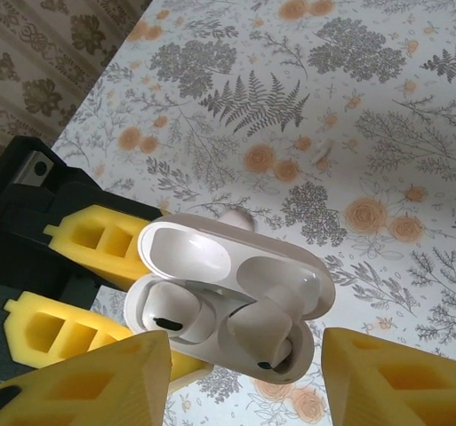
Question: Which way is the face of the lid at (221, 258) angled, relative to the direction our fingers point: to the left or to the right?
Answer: left

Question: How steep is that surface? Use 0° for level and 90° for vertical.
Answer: 46°

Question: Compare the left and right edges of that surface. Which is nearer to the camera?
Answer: right

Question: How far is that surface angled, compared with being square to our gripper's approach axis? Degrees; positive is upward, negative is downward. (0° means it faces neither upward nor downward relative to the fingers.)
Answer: -3

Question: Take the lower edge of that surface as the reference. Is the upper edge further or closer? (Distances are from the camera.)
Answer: closer

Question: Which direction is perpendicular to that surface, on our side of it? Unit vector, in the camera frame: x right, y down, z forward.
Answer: [-0.23, 0.46, -0.86]

